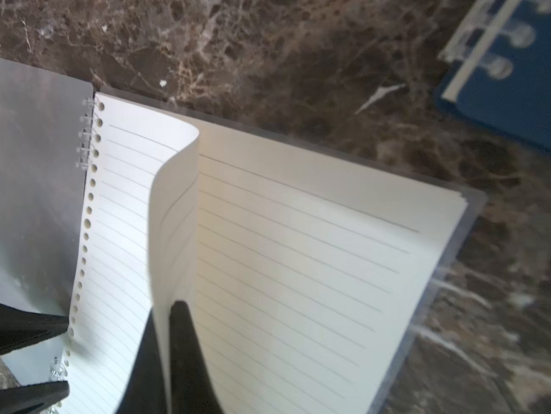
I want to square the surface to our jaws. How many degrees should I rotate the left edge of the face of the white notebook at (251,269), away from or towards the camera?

turn it 29° towards the camera

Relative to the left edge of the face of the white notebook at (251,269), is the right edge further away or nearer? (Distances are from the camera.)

nearer

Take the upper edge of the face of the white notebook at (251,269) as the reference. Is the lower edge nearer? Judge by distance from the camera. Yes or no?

no

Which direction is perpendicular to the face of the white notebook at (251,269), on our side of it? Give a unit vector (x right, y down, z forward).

[-0.17, 0.25, -0.95]

